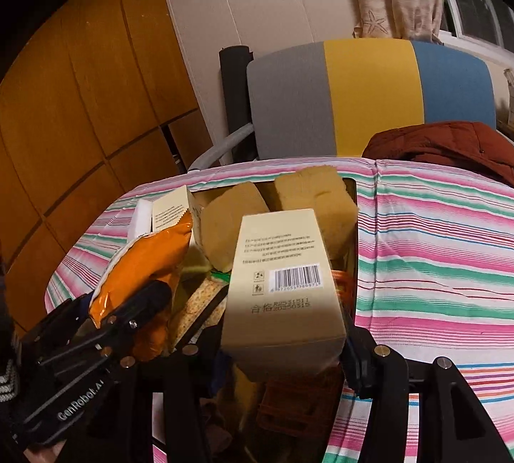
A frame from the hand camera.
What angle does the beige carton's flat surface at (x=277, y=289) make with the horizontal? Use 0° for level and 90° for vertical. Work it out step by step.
Normal (right, down, forward): x=-0.20, y=-0.78, z=-0.59
Up: x=-0.30, y=-0.74, z=-0.60
Result: 6 degrees
